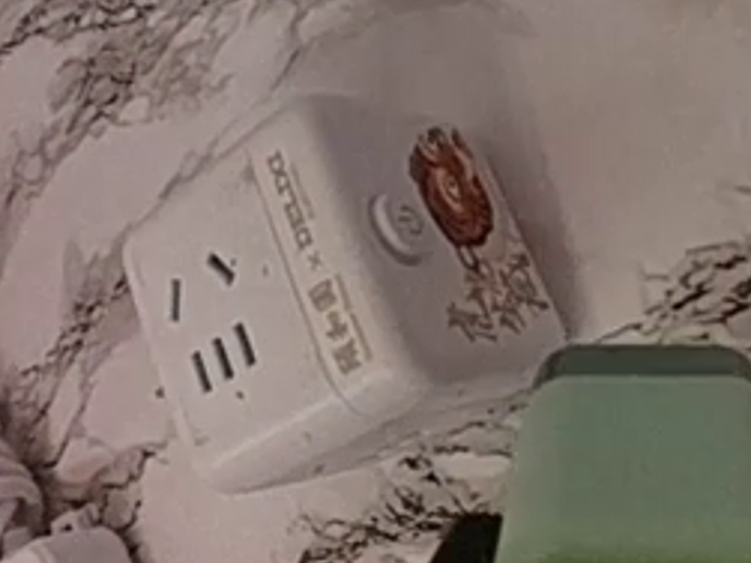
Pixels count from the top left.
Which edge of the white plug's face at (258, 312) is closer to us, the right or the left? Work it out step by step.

Normal (right, down, forward): (-0.61, 0.02, -0.79)
Result: Right.

